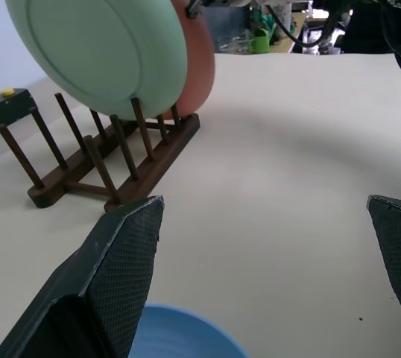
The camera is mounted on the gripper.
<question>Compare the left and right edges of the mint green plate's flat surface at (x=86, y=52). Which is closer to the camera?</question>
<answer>the right edge</answer>
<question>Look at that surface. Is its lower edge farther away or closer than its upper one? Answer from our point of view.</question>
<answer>farther away</answer>
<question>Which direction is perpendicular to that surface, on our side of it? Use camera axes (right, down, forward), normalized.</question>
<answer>[-0.39, 0.65, -0.65]</answer>
